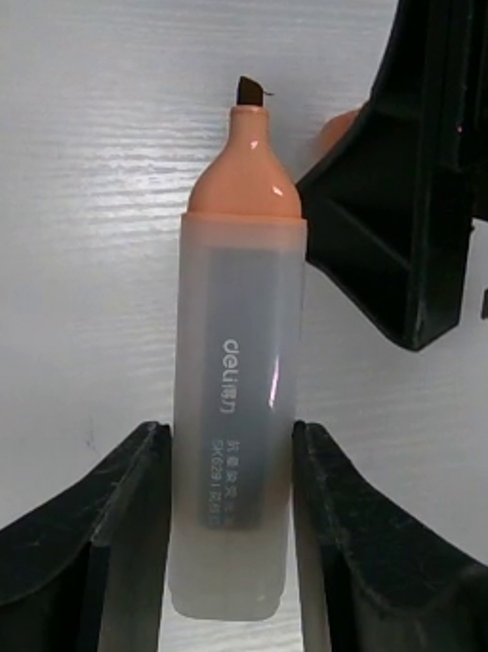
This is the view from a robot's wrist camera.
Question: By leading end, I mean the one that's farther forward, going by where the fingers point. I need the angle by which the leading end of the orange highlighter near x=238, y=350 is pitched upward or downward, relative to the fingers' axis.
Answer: Up by 44 degrees.

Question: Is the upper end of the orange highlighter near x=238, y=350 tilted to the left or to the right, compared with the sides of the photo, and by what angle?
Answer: Right by 2 degrees.

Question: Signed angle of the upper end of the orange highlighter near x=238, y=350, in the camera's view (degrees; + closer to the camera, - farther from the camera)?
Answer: 6

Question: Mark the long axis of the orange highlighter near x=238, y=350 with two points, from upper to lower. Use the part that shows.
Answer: x=247, y=79 and x=229, y=620

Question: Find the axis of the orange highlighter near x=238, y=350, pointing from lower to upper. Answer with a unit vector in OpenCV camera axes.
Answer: [0.03, -1.00, -0.05]

